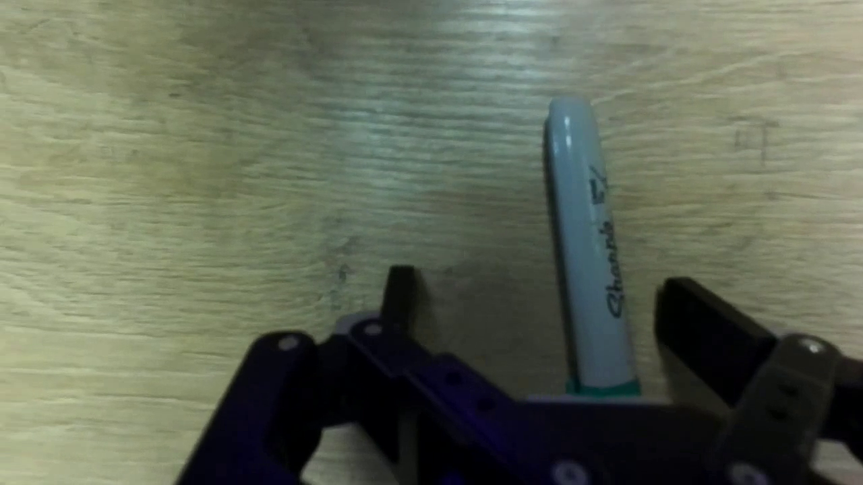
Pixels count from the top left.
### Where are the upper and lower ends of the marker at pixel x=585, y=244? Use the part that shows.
x=568, y=96 and x=603, y=396

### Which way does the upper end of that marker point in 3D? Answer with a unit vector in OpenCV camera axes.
x=-0.09, y=-0.99, z=0.07

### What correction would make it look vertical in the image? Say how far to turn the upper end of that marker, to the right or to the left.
Turn it 7° right.

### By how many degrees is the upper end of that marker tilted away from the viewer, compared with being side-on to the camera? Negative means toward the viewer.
2

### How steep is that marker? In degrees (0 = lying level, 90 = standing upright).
4°.

